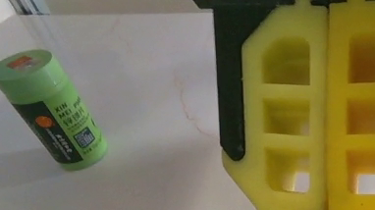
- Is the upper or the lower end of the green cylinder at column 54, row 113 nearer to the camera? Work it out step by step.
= Ends: lower column 89, row 165; upper column 14, row 54
Axis, upper to lower (right, down, forward): (0.27, 0.80, 0.53)
Result: upper
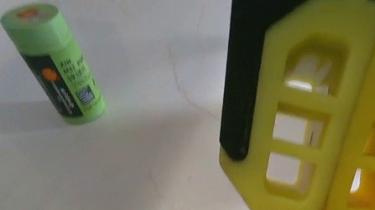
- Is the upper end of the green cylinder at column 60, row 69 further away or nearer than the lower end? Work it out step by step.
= Ends: upper column 22, row 6; lower column 90, row 121
Axis, lower to upper (right, down, forward): (-0.18, -0.79, -0.59)
Result: nearer
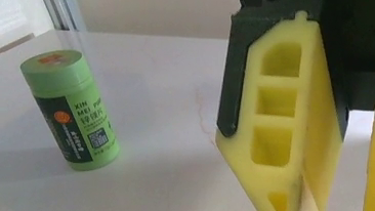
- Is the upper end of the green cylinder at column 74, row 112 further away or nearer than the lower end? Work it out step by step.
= Ends: upper column 49, row 52; lower column 97, row 168
Axis, lower to upper (right, down, forward): (-0.17, -0.87, -0.47)
Result: nearer
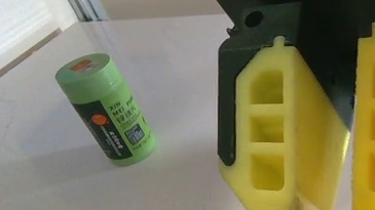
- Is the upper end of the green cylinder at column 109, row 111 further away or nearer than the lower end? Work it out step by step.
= Ends: upper column 77, row 58; lower column 139, row 160
Axis, lower to upper (right, down, forward): (-0.34, -0.79, -0.51)
Result: nearer
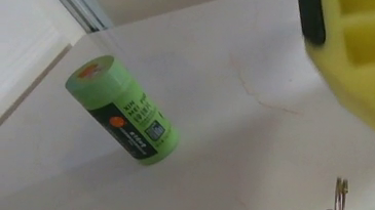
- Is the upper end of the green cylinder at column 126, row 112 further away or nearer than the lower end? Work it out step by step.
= Ends: upper column 83, row 65; lower column 165, row 156
Axis, lower to upper (right, down, forward): (-0.51, -0.71, -0.49)
Result: nearer
